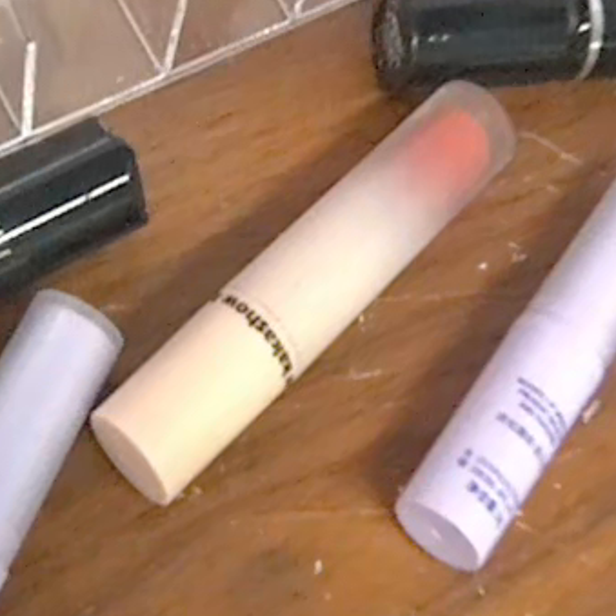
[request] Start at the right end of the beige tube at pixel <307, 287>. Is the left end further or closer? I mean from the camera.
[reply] Closer.
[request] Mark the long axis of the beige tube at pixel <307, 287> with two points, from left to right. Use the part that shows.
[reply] <119, 471> and <497, 102>
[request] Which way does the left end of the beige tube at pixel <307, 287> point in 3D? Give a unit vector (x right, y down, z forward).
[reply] [-0.66, 0.61, -0.43]
